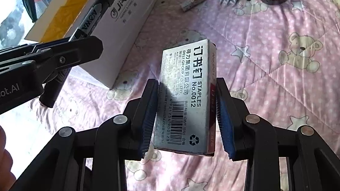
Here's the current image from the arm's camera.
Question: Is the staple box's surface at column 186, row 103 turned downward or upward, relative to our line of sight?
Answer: Up

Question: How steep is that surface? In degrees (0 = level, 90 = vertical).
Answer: 12 deg

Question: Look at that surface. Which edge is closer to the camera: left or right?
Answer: Right

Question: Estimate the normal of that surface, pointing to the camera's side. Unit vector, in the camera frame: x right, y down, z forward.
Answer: [-0.56, -0.22, -0.80]

